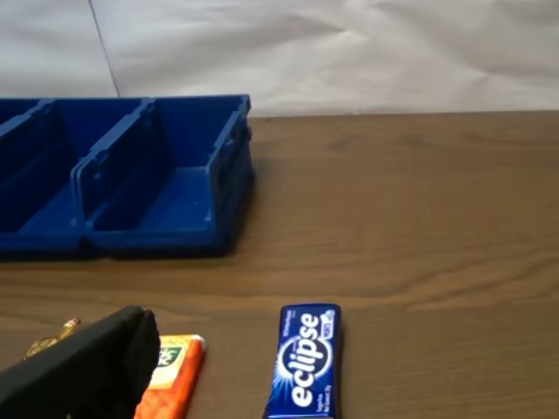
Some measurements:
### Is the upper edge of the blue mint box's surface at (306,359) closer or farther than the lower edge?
Farther

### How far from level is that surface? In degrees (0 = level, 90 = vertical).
1°

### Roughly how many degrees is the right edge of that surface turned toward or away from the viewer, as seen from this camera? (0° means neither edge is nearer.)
6° toward the viewer

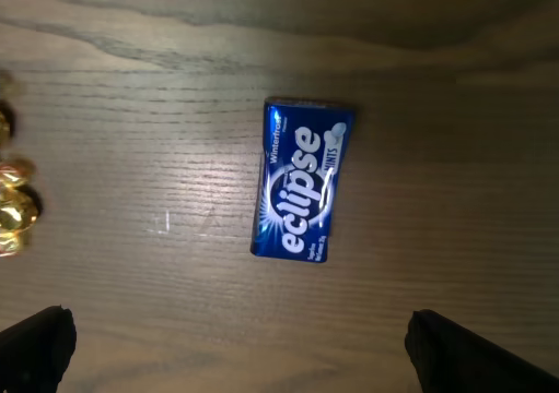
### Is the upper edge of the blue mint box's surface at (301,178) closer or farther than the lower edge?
Closer

